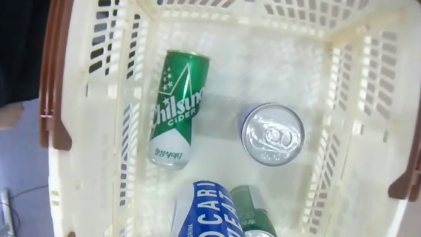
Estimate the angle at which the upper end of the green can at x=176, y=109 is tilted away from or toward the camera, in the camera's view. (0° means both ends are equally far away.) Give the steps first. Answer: Ends: upper x=187, y=51; lower x=166, y=167
Axis, lower to upper (right, down, forward): (0.20, -0.98, -0.07)
Result: toward the camera by 4 degrees
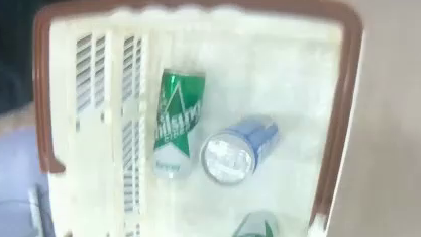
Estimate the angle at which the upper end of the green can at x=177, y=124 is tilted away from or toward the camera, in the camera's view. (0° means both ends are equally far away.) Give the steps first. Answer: Ends: upper x=183, y=71; lower x=171, y=178
Axis, lower to upper (right, down, forward): (0.14, -0.97, -0.22)
Result: toward the camera by 14 degrees
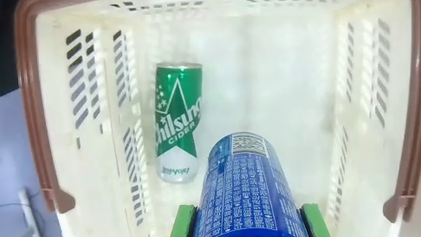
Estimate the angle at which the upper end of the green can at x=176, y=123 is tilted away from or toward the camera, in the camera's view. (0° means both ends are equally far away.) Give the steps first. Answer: Ends: upper x=178, y=63; lower x=176, y=182
Axis, lower to upper (right, down, forward): (0.04, -0.97, -0.22)
Result: toward the camera by 14 degrees
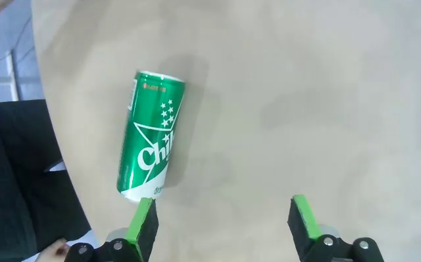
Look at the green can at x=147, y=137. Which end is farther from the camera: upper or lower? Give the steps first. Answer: Ends: lower x=136, y=202; upper x=162, y=74
Axis, upper to lower (right, down, forward): (-0.25, 0.96, 0.14)
Result: the lower end
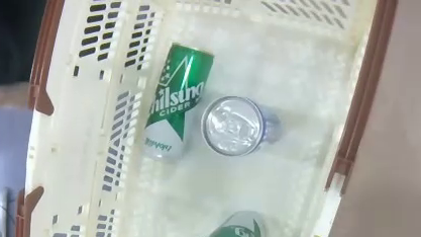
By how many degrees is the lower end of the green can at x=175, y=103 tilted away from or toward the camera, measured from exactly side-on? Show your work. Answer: Ends: lower x=157, y=158; upper x=195, y=49
Axis, upper to lower (right, down, forward): (-0.33, 0.94, 0.07)
Result: away from the camera by 3 degrees
